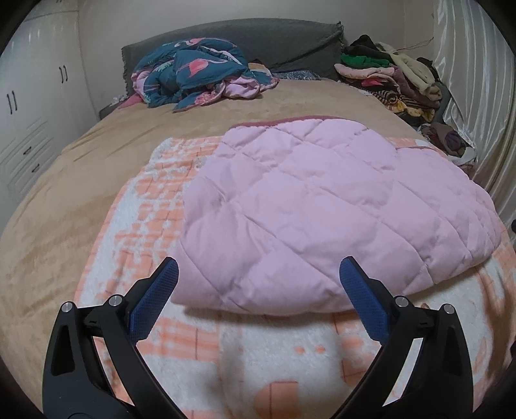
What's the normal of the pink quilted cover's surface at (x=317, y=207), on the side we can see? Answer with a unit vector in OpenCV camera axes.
x=-0.20, y=-0.62, z=-0.76
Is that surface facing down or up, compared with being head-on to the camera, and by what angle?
up by 39°
